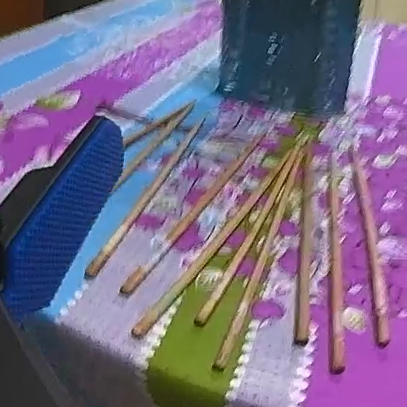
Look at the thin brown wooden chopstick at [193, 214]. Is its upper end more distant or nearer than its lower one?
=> more distant
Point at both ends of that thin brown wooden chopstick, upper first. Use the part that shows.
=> [263, 132] and [122, 294]
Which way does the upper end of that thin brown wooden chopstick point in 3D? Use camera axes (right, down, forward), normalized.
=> (0.46, -0.55, 0.69)
